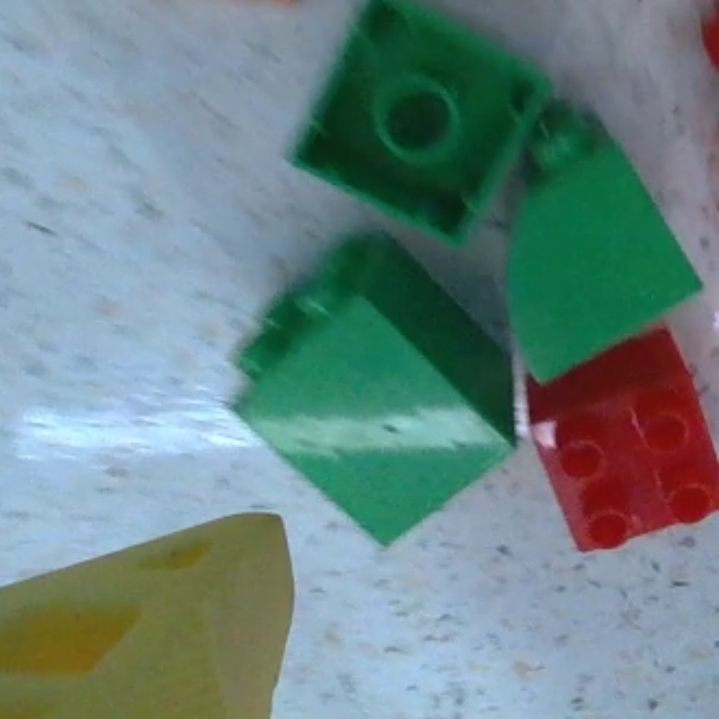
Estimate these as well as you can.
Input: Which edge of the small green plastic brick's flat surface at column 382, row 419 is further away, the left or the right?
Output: left
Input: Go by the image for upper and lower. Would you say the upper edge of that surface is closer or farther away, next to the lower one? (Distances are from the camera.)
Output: closer
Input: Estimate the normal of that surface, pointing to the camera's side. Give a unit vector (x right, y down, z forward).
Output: [-0.15, 0.46, -0.87]
